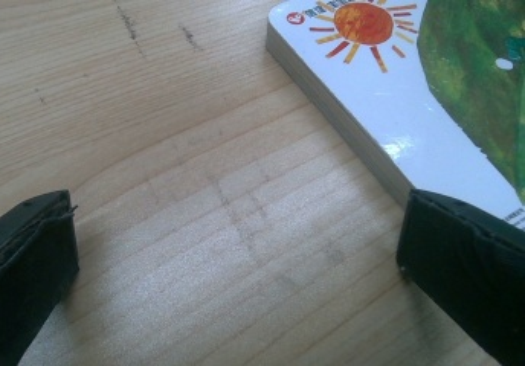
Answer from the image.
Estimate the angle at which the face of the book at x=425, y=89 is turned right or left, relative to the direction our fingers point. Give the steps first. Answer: Normal (right, down, forward): (0.14, -0.42, -0.90)
Fingers: (-0.17, -0.30, 0.94)
Result: 2 degrees left.
